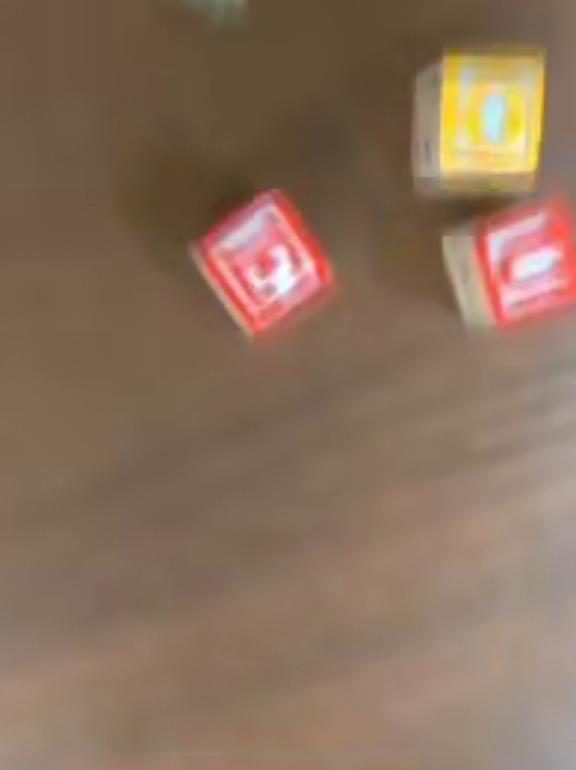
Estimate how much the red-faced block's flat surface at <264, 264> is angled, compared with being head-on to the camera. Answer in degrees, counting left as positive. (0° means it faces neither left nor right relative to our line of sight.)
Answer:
-7
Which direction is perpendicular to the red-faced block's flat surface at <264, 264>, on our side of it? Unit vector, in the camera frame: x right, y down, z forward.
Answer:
[0.15, 0.14, -0.98]
